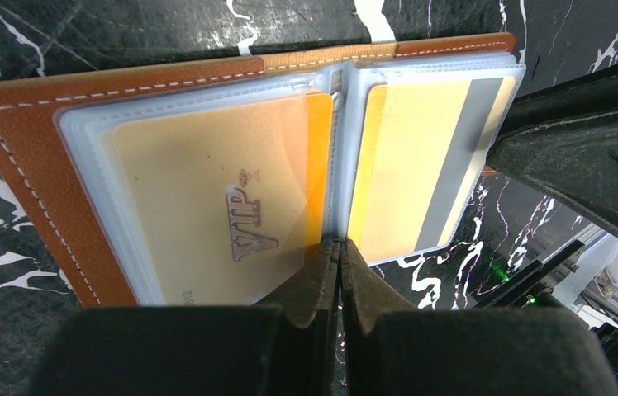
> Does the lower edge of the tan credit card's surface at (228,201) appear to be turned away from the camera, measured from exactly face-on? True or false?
True
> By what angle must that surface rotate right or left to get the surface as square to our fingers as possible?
Turn it left by 31 deg
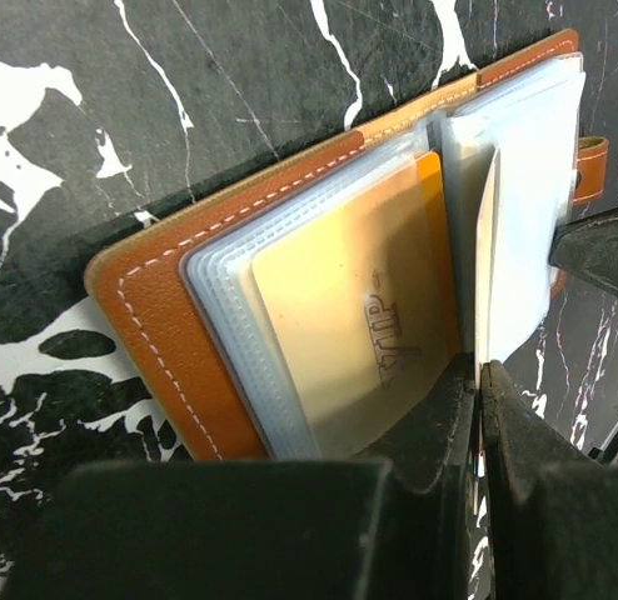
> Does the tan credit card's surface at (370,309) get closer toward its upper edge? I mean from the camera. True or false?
True
